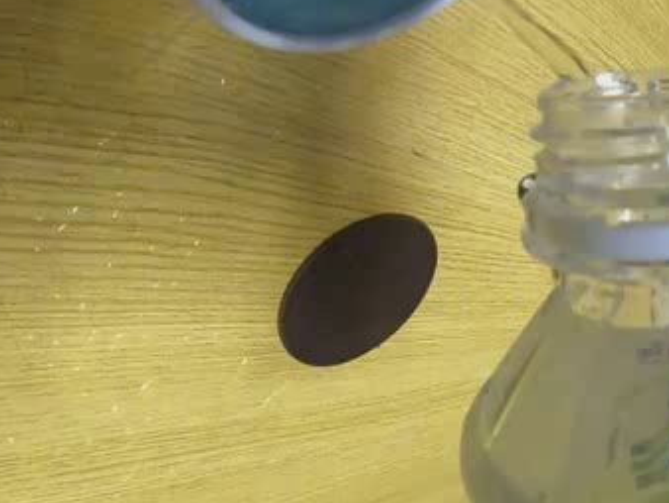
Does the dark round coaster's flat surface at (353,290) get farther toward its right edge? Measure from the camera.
yes
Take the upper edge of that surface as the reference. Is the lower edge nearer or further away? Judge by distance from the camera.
further away
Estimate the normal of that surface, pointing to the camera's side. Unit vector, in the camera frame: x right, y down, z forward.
x=0.50, y=0.51, z=-0.70
